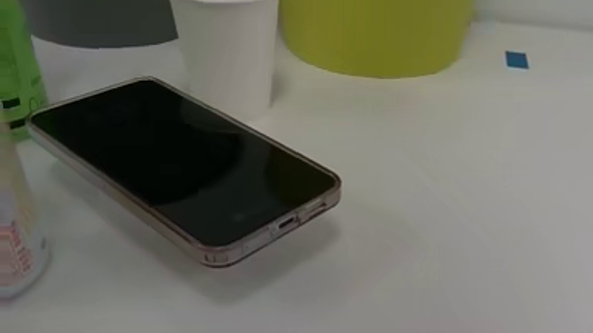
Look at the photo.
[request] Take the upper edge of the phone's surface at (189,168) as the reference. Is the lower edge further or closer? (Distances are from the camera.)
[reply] closer
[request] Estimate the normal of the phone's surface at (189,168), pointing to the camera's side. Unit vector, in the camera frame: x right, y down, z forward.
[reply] [0.00, -0.86, -0.51]
